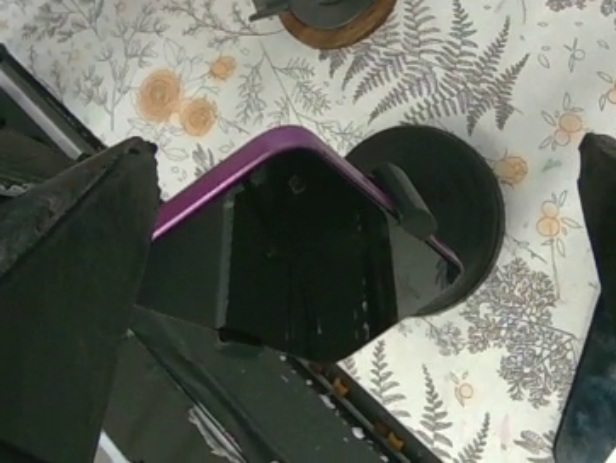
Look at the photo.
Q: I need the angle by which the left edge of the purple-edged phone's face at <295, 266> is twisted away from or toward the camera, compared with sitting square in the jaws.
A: toward by 30 degrees
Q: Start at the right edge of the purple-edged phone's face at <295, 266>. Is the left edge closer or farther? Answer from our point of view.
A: closer
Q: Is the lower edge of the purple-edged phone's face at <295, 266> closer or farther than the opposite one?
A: farther
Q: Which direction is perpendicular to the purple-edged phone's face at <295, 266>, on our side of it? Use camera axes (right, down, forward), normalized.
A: (0.45, 0.75, -0.48)
